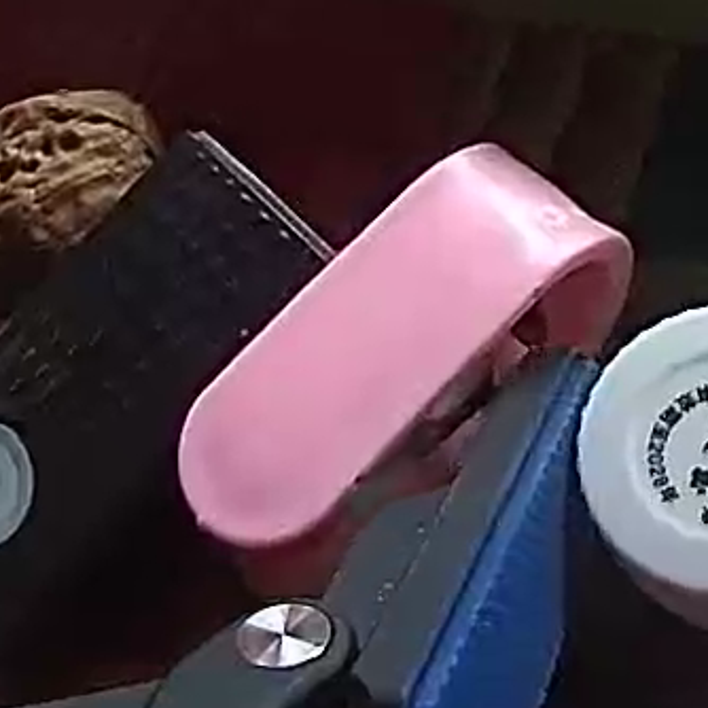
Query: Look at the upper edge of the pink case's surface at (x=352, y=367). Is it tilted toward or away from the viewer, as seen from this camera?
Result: Away.
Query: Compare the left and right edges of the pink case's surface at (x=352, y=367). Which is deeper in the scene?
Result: Left.
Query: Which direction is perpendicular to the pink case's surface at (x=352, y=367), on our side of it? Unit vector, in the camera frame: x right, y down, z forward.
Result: (-0.32, -0.46, -0.83)
